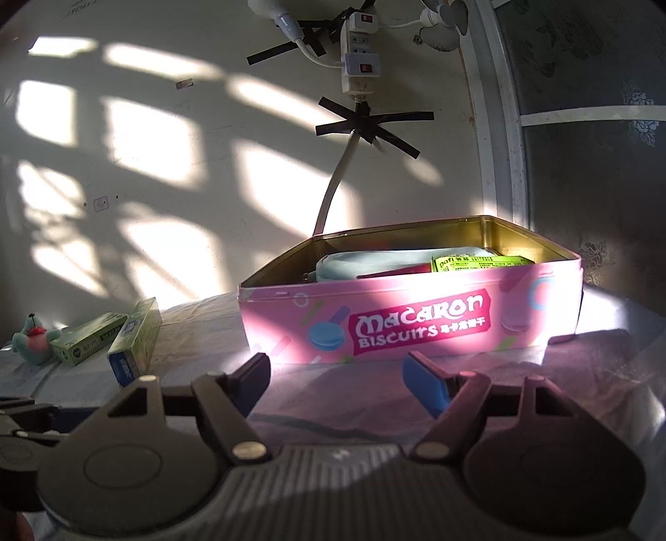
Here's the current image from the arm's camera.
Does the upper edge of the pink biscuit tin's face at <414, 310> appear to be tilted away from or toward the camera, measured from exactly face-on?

toward

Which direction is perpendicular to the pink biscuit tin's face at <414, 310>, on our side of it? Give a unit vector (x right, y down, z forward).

x=-0.19, y=0.29, z=-0.94

